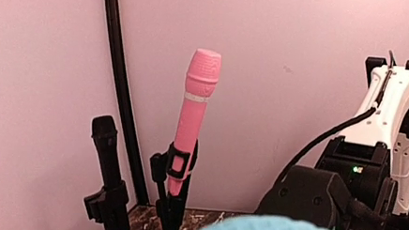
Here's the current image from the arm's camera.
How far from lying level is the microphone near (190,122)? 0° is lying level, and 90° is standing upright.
68 degrees
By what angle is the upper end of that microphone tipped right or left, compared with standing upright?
19 degrees right
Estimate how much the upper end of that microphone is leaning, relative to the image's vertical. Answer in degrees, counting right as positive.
13
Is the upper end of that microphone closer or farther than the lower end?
Closer
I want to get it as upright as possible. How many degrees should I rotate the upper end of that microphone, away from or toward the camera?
Turn it 10 degrees away from the camera
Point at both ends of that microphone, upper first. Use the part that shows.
(208,50) and (173,196)
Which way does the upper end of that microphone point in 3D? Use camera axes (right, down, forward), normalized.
x=0.23, y=-0.91, z=-0.34
